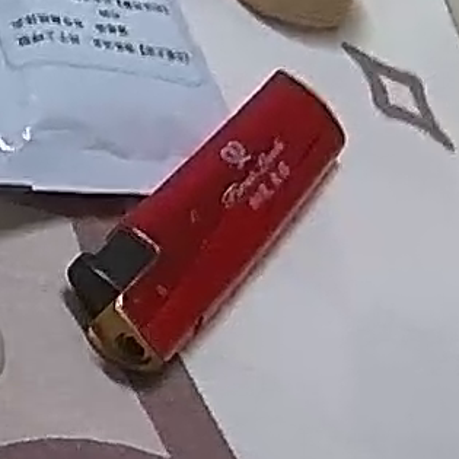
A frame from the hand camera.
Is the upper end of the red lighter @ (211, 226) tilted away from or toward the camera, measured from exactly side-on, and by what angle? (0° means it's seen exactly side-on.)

away from the camera by 47°

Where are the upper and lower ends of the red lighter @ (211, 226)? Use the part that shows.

(321, 100) and (92, 344)

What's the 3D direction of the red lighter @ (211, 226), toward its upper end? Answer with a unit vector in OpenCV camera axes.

(0.48, -0.50, 0.72)

